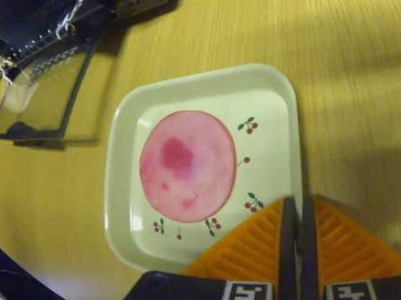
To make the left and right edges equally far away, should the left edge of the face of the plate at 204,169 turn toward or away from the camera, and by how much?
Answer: Turn it 33° toward the camera
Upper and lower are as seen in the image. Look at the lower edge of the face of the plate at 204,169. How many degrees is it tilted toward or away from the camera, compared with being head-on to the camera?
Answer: 7° toward the camera
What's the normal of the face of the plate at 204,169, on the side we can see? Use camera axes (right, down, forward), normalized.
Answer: x=-0.55, y=-0.17, z=-0.82
